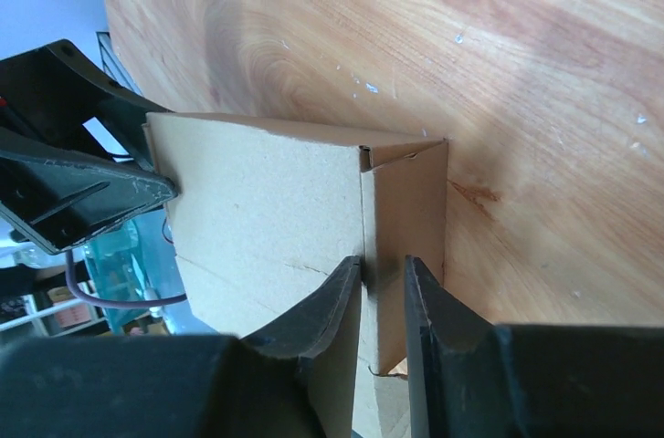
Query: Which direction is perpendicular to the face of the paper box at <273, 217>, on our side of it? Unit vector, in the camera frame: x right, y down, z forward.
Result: x=-0.72, y=0.27, z=-0.64
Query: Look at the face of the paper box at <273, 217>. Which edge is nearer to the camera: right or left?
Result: right
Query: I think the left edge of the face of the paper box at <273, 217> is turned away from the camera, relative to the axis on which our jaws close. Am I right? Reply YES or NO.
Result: YES
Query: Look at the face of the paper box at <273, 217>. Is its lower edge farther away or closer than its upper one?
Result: farther away
